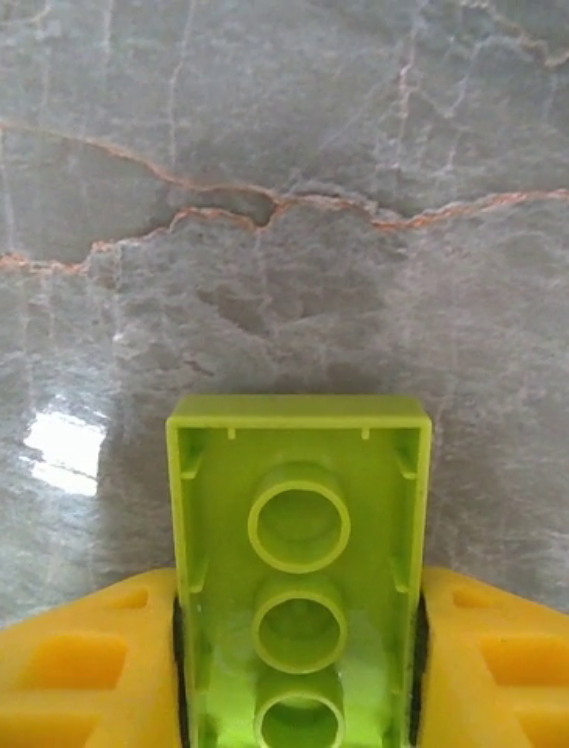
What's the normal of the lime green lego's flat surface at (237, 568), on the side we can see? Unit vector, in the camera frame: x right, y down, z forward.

(-0.04, 0.26, -0.97)

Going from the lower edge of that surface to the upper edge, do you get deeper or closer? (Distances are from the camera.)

Closer.

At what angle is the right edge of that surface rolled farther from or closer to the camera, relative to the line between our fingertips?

0 deg.

